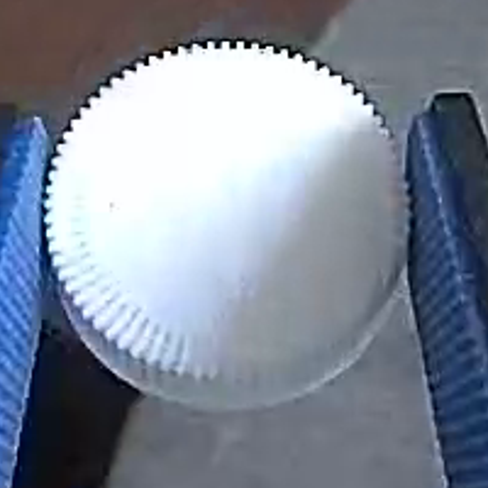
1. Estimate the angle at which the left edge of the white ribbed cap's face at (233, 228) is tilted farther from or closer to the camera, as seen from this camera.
Closer to the camera by 6 deg.
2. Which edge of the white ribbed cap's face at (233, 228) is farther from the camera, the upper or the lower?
The upper edge.
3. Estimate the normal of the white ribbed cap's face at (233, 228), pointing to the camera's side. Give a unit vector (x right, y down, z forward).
[0.11, -0.18, -0.98]
